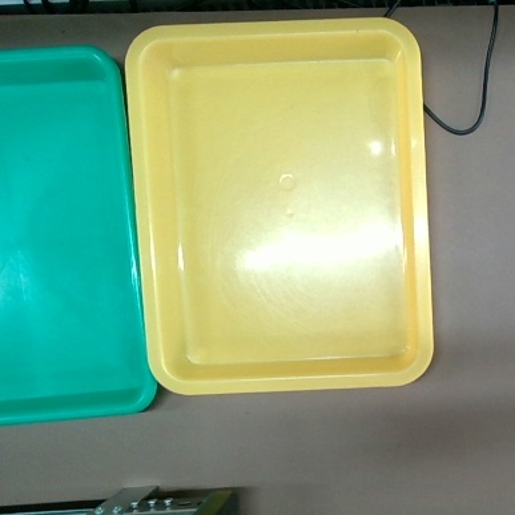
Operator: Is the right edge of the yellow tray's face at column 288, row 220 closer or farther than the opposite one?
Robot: closer
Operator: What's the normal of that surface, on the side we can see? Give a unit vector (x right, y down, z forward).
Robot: x=-0.29, y=-0.05, z=-0.96
